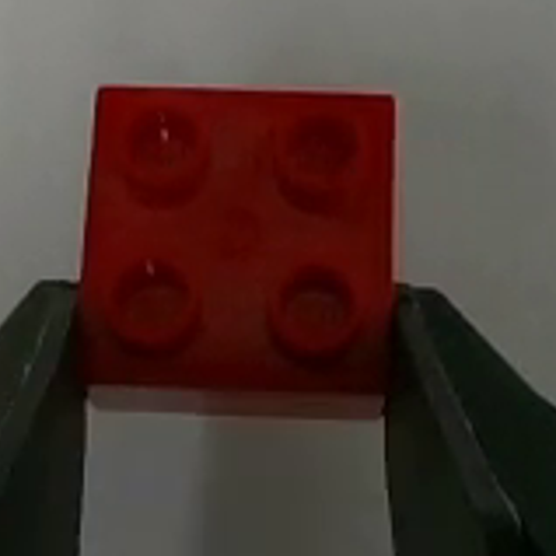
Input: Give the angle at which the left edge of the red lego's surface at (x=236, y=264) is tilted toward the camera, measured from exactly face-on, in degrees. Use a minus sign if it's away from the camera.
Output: -3
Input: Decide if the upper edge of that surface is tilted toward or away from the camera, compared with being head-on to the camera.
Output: away
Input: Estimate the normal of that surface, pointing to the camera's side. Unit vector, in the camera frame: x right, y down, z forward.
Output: x=-0.02, y=-0.16, z=-0.99
